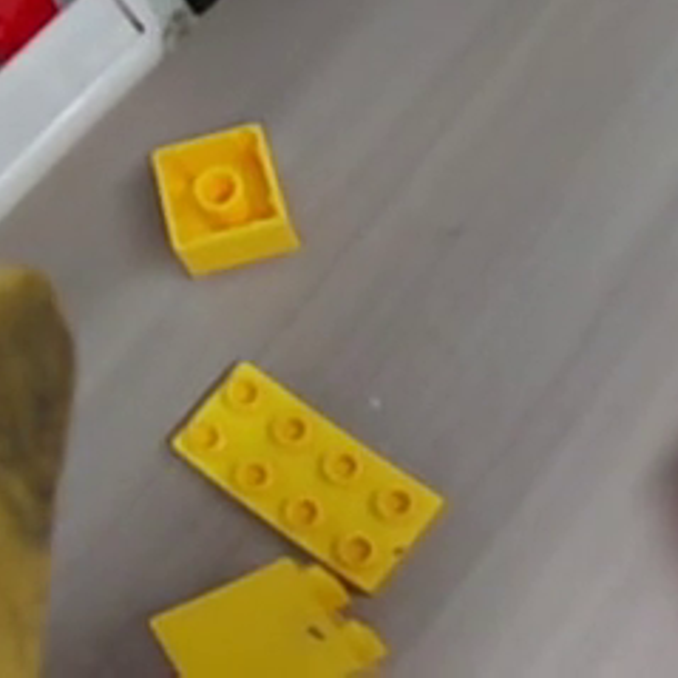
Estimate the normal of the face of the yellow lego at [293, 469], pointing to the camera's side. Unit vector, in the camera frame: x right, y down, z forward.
(-0.15, -0.34, -0.93)
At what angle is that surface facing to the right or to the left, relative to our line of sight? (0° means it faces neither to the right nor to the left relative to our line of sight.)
left by 11 deg
